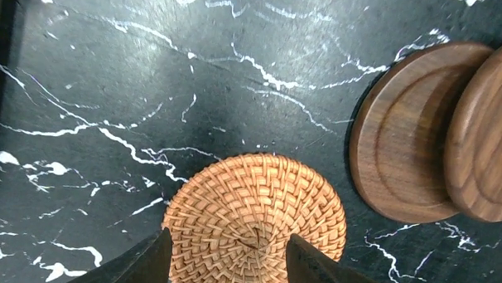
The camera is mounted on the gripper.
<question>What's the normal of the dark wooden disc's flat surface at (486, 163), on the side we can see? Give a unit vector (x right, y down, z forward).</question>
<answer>[0.45, 0.10, -0.89]</answer>
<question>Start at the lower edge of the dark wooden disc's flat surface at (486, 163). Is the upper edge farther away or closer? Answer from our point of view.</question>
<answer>closer</answer>
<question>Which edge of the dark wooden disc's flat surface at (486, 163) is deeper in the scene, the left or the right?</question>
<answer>the right edge</answer>
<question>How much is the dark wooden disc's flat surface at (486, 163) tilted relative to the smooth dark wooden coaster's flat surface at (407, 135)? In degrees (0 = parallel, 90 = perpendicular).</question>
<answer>16 deg</answer>
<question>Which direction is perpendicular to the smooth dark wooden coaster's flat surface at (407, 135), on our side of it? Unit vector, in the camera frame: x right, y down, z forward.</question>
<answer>[0.19, 0.20, -0.96]</answer>
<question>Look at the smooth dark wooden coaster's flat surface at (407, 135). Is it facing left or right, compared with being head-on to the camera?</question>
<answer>right</answer>
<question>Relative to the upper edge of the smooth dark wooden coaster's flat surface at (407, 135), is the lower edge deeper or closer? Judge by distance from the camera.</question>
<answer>deeper</answer>
